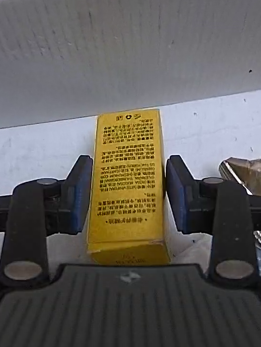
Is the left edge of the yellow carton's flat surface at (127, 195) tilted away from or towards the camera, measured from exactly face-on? away
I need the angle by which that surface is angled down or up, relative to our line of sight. 35 degrees up
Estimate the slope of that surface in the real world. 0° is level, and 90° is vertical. 25 degrees
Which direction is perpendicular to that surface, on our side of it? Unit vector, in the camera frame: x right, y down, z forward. x=-0.12, y=-0.62, z=-0.77
